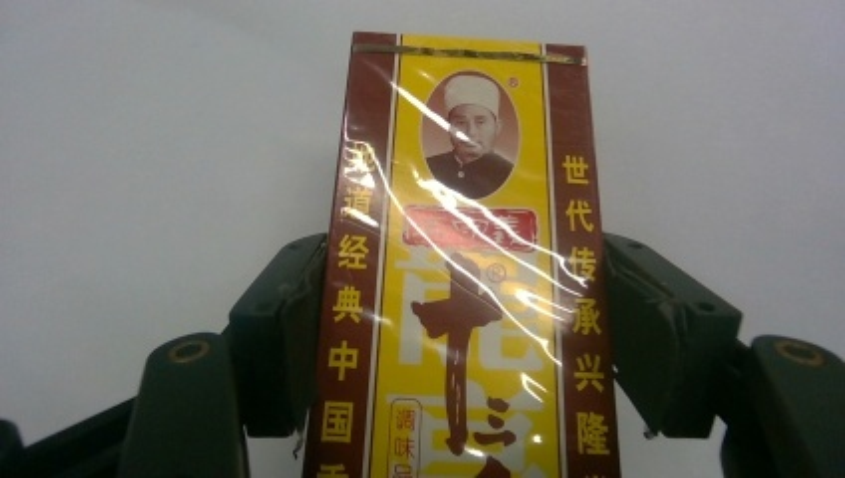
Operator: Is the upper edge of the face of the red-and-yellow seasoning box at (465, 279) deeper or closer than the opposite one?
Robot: Deeper
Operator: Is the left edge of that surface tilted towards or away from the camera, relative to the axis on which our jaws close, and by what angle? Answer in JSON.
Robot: {"direction": "none", "degrees": 0}
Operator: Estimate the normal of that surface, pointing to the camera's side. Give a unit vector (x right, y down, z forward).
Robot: (0.02, -0.28, -0.96)
